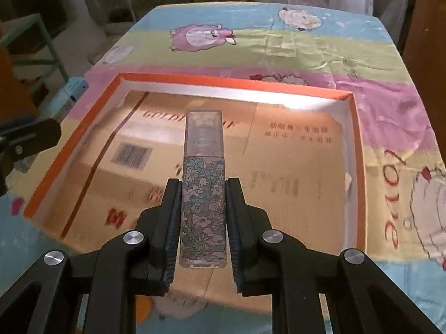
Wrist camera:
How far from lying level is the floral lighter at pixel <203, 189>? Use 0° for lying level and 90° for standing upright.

6°.

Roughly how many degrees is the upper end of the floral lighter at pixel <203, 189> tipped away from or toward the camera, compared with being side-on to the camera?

Away by 26°.

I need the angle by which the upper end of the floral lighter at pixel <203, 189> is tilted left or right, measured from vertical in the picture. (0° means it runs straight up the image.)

Left by 1°.

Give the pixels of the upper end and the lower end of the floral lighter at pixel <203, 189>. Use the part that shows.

<202, 110> and <205, 268>

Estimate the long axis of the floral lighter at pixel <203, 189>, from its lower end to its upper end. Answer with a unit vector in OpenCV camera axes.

(-0.06, -0.88, 0.47)

